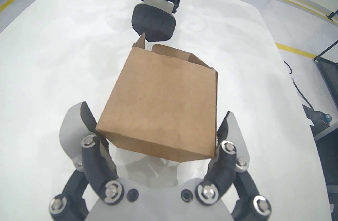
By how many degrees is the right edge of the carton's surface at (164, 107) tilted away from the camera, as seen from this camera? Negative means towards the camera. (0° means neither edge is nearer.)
11
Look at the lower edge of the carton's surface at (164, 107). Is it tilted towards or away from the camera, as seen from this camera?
towards
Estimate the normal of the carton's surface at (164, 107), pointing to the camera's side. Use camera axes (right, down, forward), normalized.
[0.20, -0.40, -0.89]
